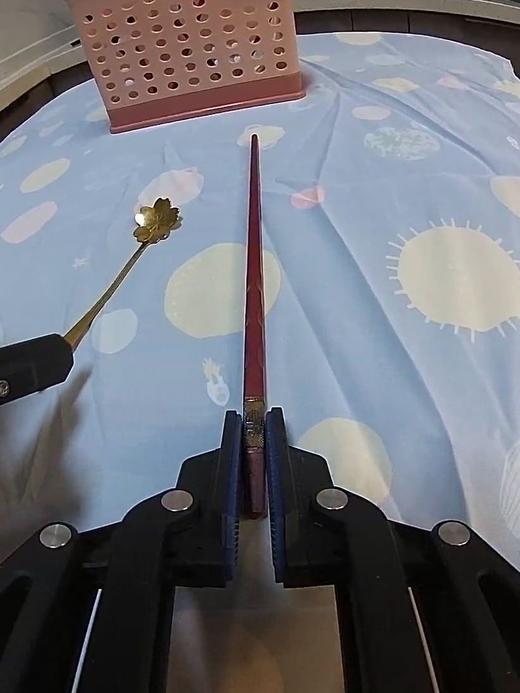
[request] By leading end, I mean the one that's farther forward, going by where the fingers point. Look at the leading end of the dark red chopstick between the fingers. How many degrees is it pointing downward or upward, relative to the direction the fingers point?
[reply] Upward by 36°.
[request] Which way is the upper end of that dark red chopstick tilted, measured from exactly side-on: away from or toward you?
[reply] Away from me.
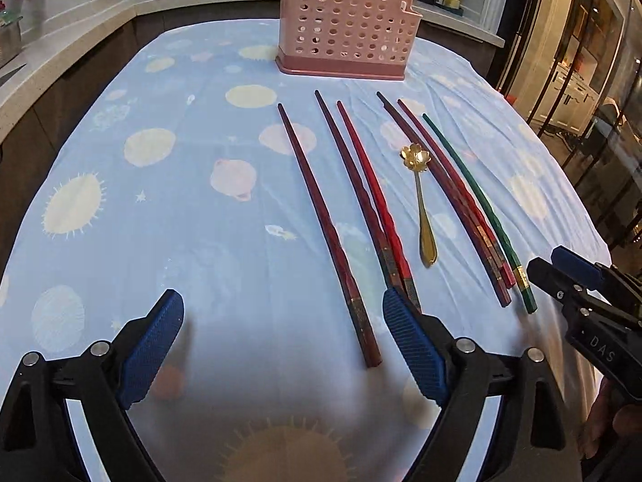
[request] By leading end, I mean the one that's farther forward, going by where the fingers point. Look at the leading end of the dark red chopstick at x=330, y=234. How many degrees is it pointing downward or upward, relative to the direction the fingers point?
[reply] Upward by 38°.
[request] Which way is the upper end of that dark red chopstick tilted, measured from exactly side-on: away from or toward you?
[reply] Away from me.
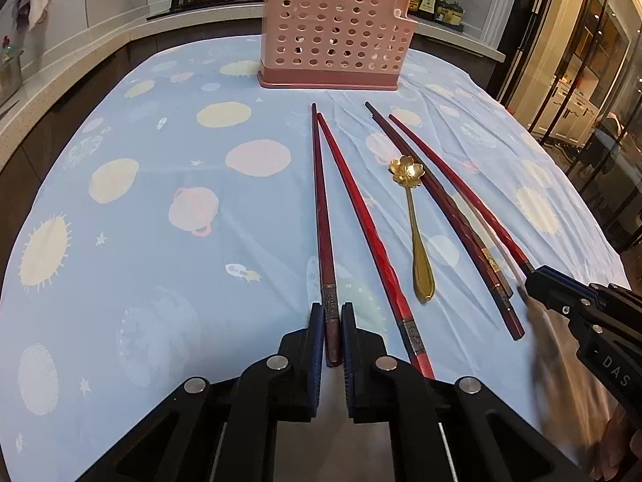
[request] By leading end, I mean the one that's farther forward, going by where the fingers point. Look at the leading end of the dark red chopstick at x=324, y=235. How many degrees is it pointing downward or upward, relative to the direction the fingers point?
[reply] Upward by 40°.
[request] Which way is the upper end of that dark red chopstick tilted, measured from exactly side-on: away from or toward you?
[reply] Away from me.
